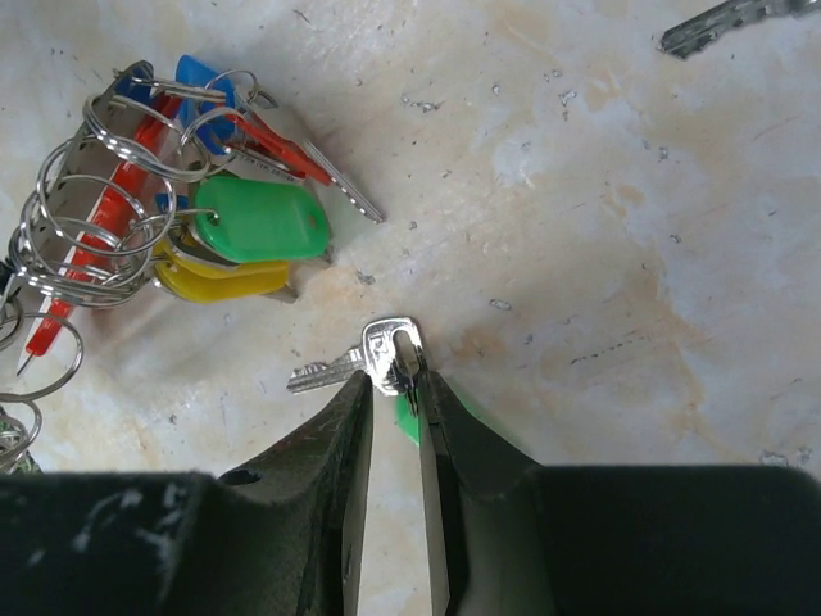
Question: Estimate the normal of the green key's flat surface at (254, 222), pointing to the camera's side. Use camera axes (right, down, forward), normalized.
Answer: (0.75, -0.27, -0.60)

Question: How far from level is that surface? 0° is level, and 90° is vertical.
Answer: 73°

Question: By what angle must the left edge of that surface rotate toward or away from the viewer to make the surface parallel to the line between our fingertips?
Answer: turn it 48° away from the viewer

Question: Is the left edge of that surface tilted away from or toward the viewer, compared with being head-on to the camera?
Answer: toward

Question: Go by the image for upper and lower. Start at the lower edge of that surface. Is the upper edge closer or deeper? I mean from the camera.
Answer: deeper

